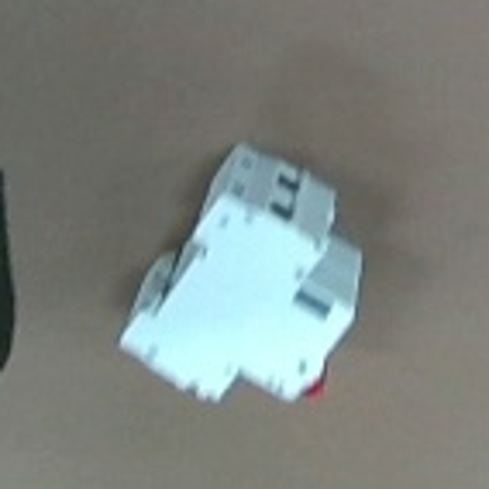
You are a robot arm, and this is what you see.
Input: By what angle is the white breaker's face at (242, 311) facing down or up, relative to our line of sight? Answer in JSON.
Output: {"direction": "down", "degrees": 35}
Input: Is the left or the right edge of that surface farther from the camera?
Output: The left edge.
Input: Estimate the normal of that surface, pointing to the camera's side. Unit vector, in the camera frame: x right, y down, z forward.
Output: (-0.14, 0.53, -0.84)
